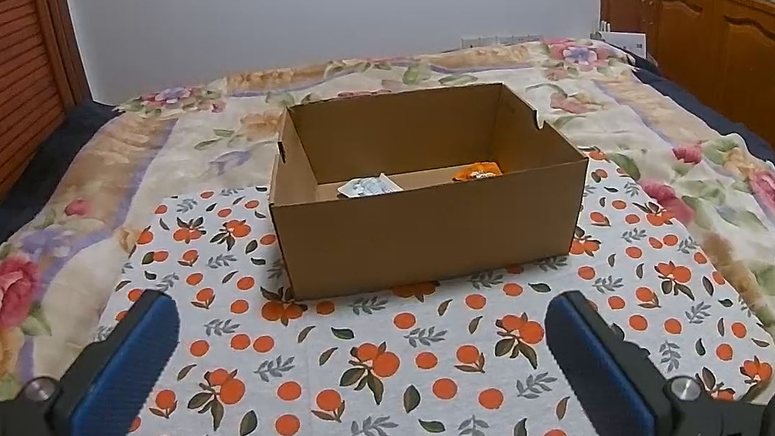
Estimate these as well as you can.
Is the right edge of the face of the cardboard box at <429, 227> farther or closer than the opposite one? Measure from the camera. Farther.
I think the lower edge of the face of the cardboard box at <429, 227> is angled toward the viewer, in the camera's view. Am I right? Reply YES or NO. NO
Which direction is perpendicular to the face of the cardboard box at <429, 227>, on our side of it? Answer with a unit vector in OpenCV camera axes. (0.16, 0.61, -0.77)
